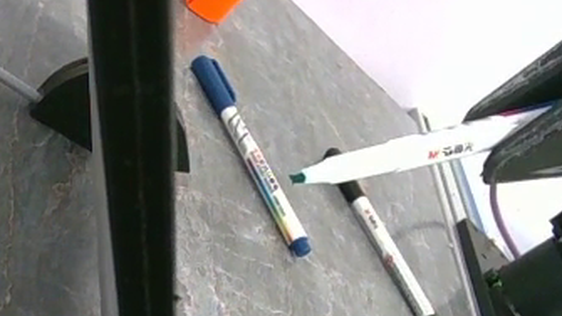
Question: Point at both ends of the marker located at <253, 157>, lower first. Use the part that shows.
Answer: <305, 255> and <199, 55>

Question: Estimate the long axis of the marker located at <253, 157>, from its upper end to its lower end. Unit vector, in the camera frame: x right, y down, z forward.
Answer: x=0.43, y=0.77, z=-0.46

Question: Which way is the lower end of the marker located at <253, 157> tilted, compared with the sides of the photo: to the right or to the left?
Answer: to the right

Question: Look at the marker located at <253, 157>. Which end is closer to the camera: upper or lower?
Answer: the lower end

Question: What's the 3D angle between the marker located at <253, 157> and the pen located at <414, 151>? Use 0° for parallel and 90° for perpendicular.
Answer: 83°

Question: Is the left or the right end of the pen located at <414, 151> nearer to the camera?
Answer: the left end

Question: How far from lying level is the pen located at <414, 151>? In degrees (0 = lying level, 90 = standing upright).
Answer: 45°

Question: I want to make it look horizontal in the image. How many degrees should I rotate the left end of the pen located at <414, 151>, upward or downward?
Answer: turn it 14° upward

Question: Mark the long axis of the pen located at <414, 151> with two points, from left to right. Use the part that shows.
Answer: <291, 182> and <551, 116>

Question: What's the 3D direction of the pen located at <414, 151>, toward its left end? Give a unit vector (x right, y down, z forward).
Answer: x=-0.94, y=0.23, z=-0.26

